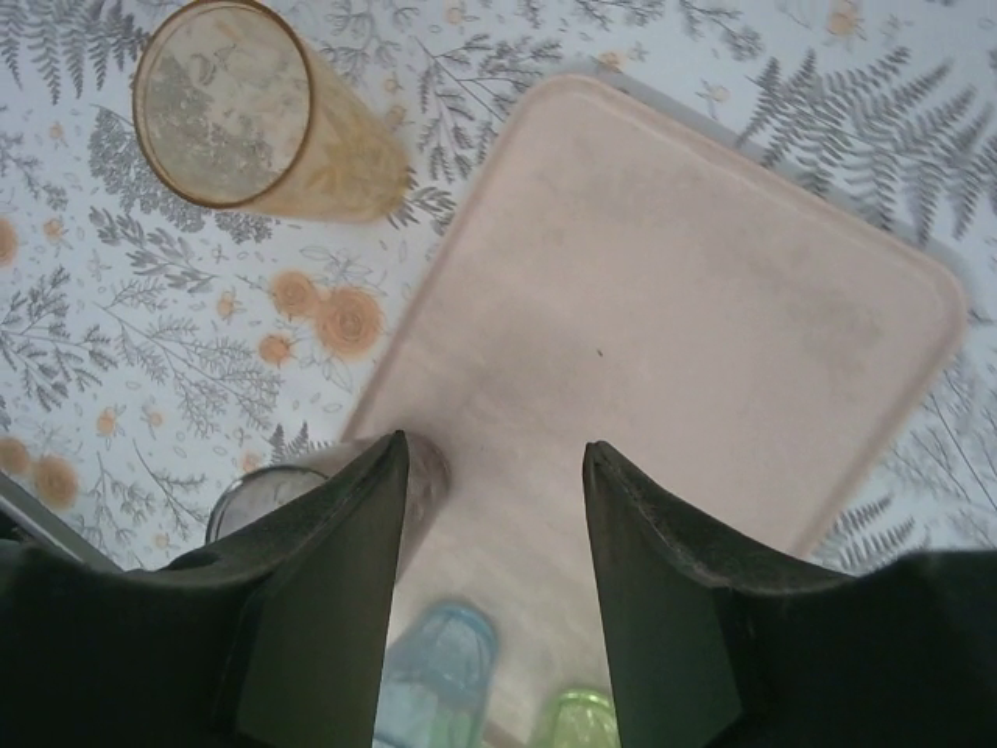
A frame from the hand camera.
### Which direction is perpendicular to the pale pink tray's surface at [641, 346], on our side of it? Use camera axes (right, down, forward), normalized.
[-0.20, 0.10, -0.97]

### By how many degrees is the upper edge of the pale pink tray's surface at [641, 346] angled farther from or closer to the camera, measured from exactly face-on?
3 deg closer

